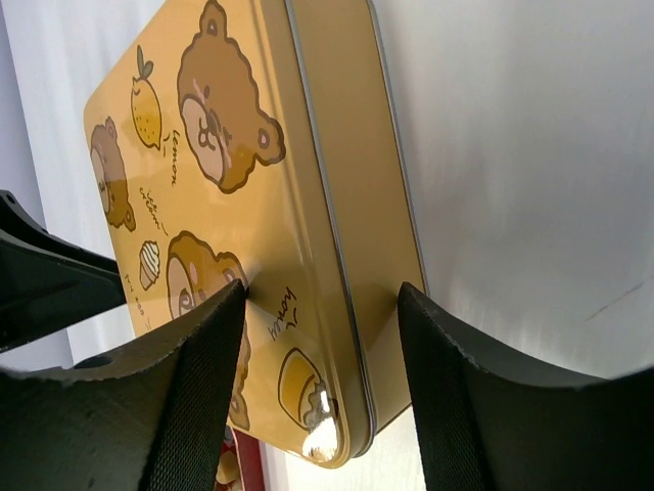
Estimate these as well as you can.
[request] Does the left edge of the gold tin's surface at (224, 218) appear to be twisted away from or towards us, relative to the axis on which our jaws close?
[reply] away from us
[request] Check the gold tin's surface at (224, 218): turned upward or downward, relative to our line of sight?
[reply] downward
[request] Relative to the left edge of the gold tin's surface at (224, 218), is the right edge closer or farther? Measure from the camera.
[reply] closer
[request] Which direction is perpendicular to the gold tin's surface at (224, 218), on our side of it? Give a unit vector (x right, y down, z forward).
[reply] x=-0.68, y=0.23, z=-0.70
